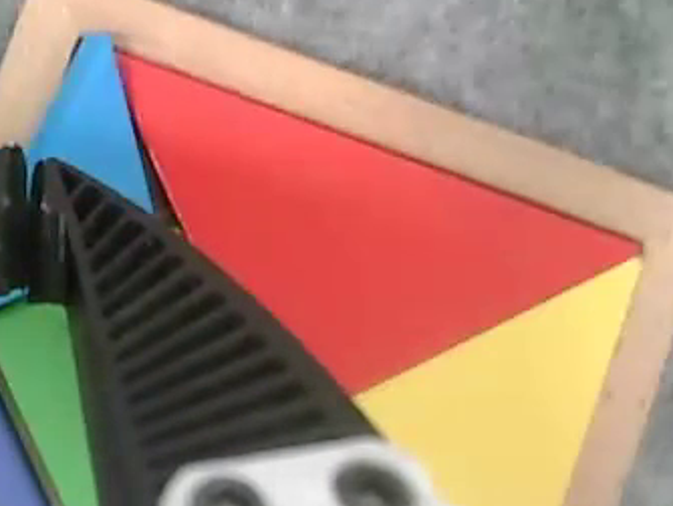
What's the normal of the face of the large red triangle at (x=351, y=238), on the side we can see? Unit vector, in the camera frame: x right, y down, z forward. [0.32, 0.16, -0.93]
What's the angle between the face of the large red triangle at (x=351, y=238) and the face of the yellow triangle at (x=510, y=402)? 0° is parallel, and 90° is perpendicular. 1 deg
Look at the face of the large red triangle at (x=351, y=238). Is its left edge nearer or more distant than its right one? Nearer
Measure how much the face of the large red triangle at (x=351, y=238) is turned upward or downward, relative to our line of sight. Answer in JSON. {"direction": "down", "degrees": 9}
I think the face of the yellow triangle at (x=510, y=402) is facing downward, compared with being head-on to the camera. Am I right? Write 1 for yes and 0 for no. 1
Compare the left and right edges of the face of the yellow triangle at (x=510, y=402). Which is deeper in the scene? The right edge
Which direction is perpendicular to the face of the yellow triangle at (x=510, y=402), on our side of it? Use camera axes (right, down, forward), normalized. [0.33, 0.19, -0.93]
